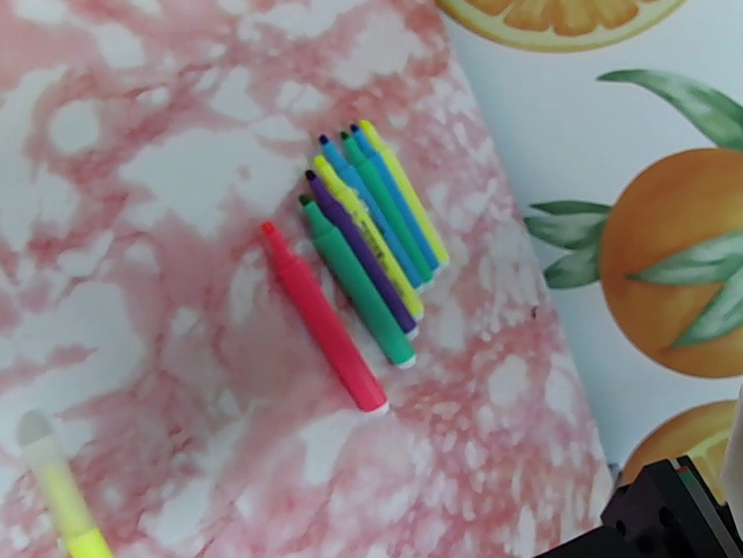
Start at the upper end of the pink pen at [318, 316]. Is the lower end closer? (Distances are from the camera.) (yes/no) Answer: no
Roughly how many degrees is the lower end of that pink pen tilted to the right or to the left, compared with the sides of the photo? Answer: 31 degrees right
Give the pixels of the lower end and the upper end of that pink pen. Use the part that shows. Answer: [377, 410] and [262, 222]
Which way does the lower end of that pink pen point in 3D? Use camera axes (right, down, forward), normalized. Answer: x=0.50, y=0.85, z=0.18
